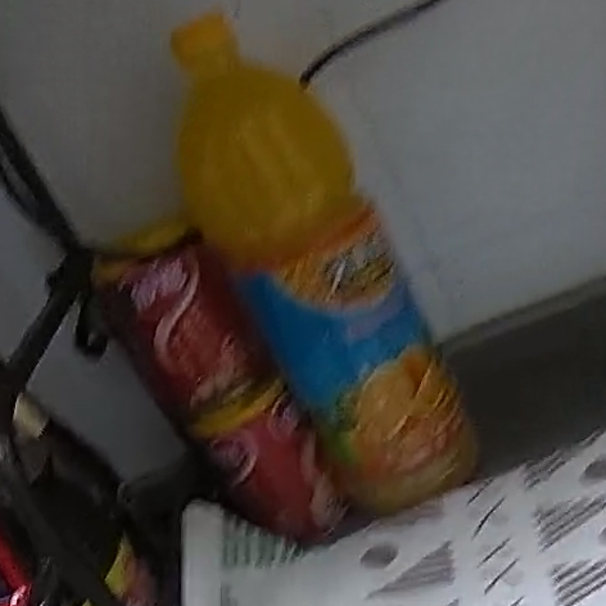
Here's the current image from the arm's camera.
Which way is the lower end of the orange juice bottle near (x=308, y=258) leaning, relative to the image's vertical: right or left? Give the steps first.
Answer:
Ends: lower (x=428, y=497); upper (x=189, y=21)
Result: right
